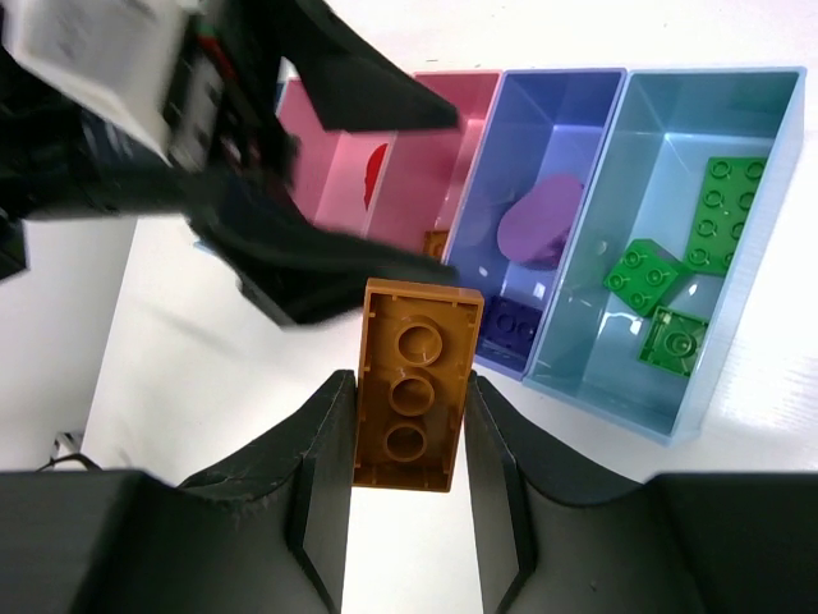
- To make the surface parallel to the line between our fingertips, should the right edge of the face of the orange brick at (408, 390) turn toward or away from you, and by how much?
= turn it 2° toward me
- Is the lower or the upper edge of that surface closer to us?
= the upper edge
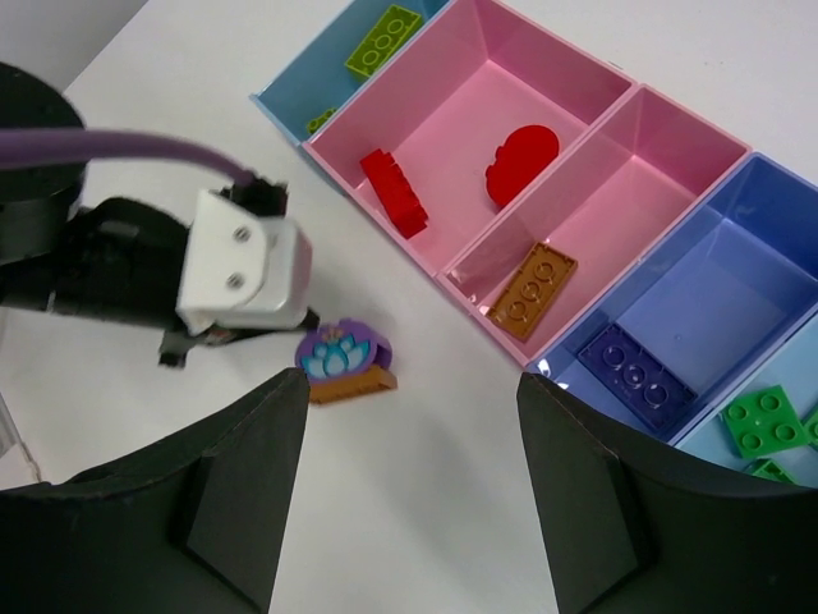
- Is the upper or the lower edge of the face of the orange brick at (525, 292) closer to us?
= the lower edge
